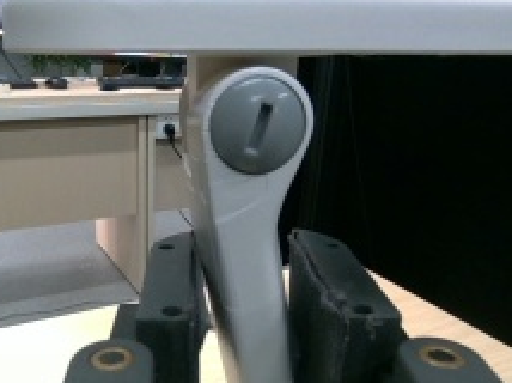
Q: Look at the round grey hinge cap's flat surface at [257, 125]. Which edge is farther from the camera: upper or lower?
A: lower
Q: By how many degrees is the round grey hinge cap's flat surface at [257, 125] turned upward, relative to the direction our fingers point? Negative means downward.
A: -8
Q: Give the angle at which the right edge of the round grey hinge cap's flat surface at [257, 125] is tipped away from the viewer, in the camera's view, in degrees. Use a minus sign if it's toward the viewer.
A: 14
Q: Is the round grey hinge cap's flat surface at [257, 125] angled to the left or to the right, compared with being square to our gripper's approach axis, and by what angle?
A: 8° right
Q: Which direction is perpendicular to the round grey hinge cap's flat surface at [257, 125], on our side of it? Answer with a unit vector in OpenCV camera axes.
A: x=0.23, y=0.34, z=-0.91
